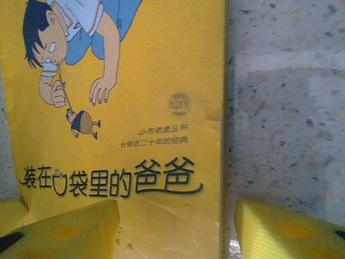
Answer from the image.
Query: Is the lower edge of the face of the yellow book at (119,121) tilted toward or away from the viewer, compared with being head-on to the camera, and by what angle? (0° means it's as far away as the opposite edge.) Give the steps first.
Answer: Normal (right, down, forward): (-0.38, 0.08, -0.92)
Result: Away by 3 deg.
